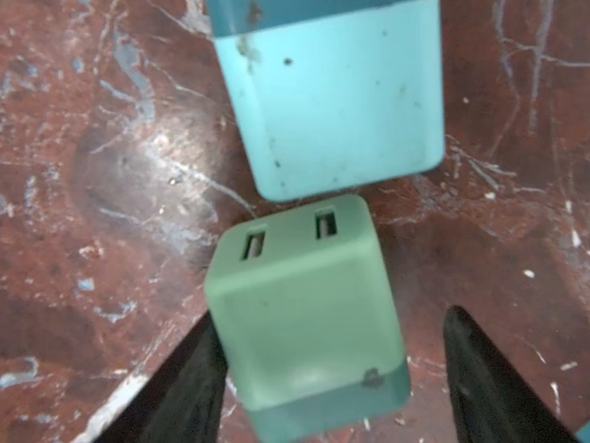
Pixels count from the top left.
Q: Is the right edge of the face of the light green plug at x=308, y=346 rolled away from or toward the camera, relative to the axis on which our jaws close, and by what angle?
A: 3 deg away
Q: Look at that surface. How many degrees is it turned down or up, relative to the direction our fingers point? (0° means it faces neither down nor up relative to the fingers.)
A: 13 deg up
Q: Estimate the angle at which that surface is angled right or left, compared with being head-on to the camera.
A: 0 deg
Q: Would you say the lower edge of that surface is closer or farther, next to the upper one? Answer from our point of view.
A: farther
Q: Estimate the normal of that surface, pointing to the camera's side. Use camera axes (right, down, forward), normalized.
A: (-0.04, 0.47, -0.88)
